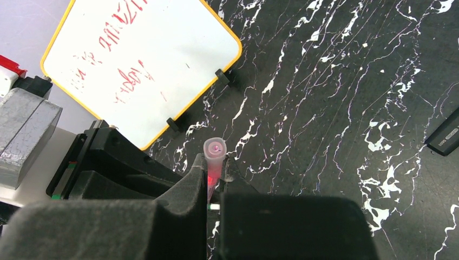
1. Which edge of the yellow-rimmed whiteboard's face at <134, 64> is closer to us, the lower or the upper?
upper
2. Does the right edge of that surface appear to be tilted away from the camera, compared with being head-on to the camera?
no
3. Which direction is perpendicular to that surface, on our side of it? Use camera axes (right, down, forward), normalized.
x=-0.13, y=0.47, z=-0.87
